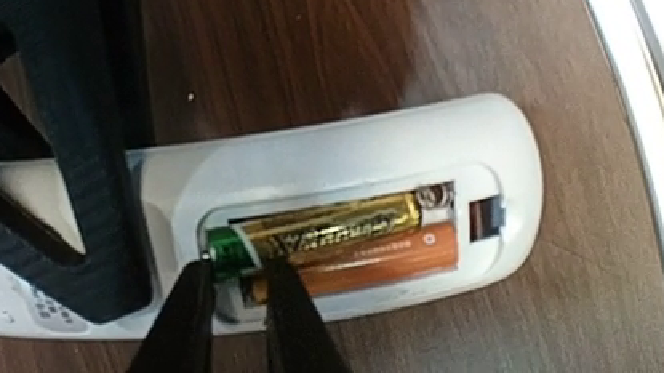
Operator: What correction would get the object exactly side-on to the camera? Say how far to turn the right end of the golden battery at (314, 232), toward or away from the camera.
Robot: turn it 6 degrees toward the camera
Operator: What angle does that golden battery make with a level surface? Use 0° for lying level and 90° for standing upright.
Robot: 27 degrees
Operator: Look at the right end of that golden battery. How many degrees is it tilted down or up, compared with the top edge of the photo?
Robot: 13 degrees up
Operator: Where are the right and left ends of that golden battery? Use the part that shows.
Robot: (418, 205) and (208, 253)
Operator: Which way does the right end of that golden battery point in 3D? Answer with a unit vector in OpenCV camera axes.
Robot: [0.96, -0.22, 0.15]
